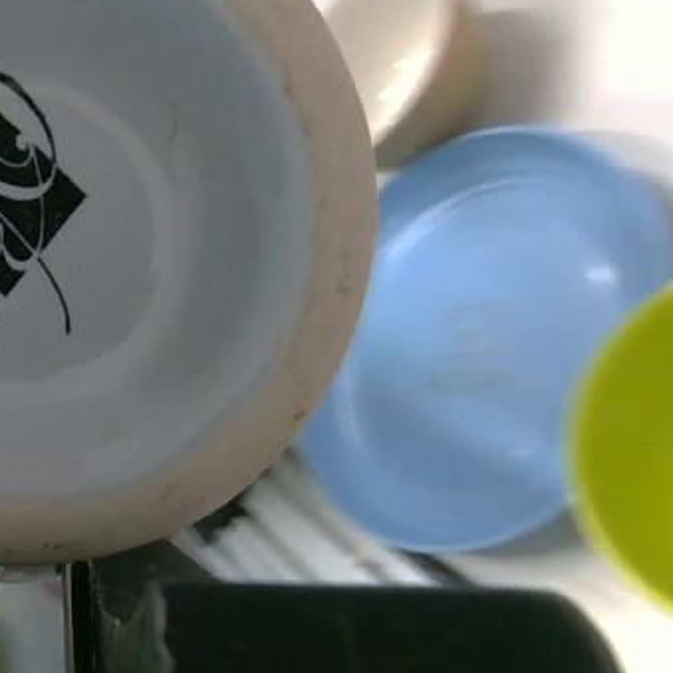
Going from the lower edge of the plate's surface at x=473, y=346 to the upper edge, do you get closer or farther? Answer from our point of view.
Farther.

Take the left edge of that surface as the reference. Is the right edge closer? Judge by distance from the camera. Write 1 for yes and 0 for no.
1

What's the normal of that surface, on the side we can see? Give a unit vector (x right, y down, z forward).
x=-0.73, y=-0.23, z=-0.64

